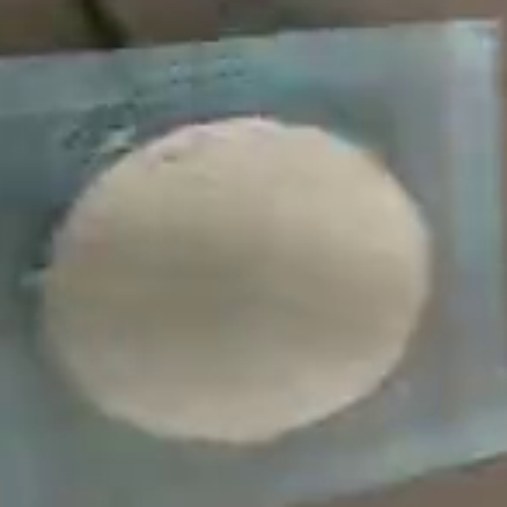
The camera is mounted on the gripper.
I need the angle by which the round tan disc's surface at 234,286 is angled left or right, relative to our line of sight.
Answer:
right by 9°
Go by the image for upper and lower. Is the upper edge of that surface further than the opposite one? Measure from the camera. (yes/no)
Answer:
no
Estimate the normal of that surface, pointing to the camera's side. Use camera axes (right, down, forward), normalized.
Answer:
x=0.16, y=0.36, z=-0.92
